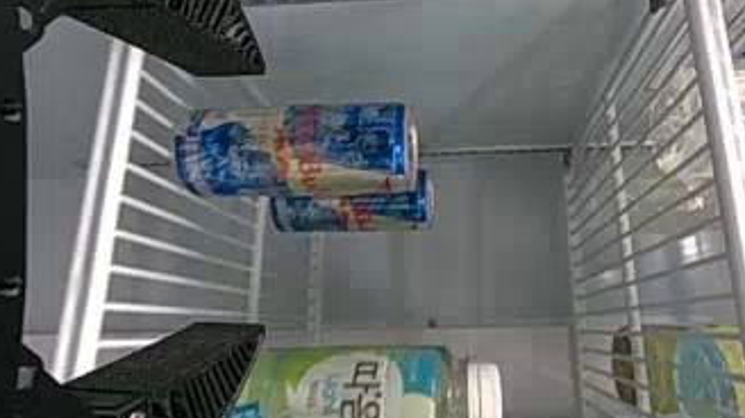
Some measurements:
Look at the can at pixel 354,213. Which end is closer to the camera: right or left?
right
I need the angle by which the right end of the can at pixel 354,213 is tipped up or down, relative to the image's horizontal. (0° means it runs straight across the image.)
up by 1°
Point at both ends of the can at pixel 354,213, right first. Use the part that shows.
434,211 and 271,215
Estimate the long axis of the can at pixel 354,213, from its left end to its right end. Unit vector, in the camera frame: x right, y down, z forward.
x=0.98, y=-0.02, z=-0.18
